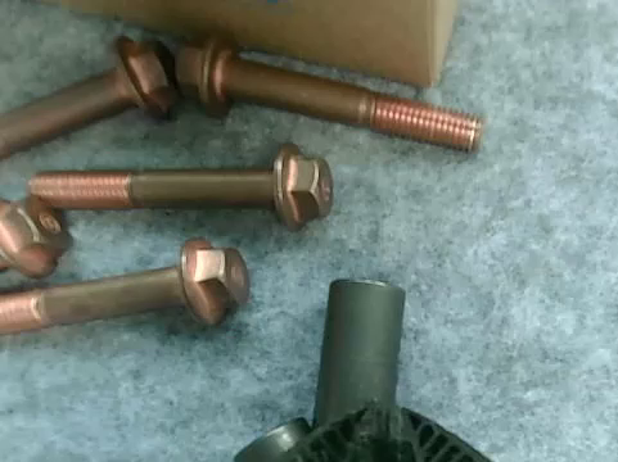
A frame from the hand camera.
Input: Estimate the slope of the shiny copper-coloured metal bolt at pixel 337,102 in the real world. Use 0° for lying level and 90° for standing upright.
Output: 3°
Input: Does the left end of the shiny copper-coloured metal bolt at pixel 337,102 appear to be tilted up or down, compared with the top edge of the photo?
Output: up
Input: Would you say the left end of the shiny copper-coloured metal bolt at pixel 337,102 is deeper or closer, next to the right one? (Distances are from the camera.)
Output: deeper
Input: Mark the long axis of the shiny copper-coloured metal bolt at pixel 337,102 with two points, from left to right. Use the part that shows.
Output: 176,65 and 481,136
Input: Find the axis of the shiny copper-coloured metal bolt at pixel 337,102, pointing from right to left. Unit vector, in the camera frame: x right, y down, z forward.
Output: x=-0.95, y=-0.21, z=0.23
